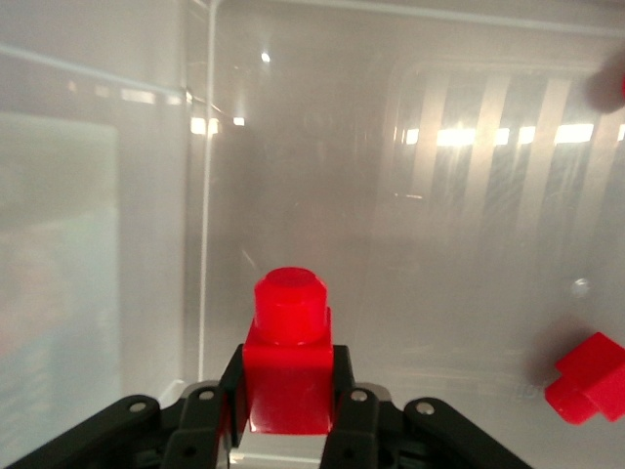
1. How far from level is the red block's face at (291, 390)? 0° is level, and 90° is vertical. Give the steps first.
Normal (right, down, forward): x=-0.05, y=0.20, z=-0.98
Up: x=-0.02, y=0.22, z=-0.97
Result: 2 deg
